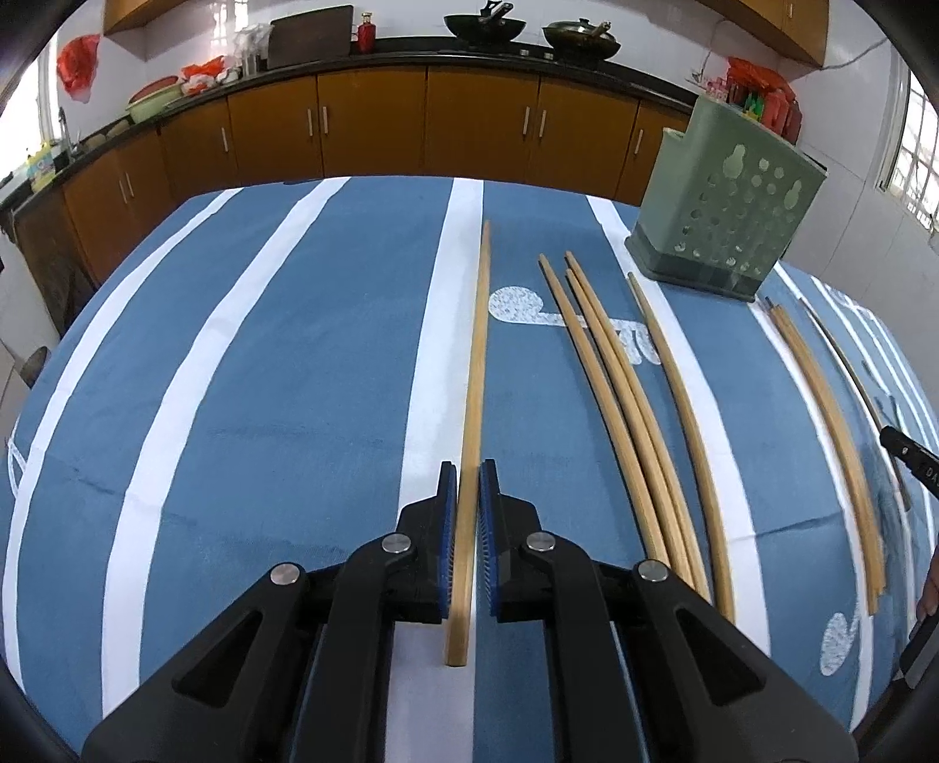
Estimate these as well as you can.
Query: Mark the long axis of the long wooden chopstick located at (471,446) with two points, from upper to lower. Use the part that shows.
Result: (486,221) and (455,667)
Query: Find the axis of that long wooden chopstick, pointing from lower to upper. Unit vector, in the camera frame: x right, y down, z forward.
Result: (0.06, -0.78, 0.63)
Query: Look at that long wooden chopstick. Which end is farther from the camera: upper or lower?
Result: Upper
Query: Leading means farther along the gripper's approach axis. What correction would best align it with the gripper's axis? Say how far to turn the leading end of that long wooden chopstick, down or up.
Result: Turn it 36° down
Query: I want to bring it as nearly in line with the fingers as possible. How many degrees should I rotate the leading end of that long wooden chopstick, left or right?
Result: Turn it 5° left
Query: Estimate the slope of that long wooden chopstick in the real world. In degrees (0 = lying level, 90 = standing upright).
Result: 0°
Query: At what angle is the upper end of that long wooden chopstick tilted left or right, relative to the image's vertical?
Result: 4° right
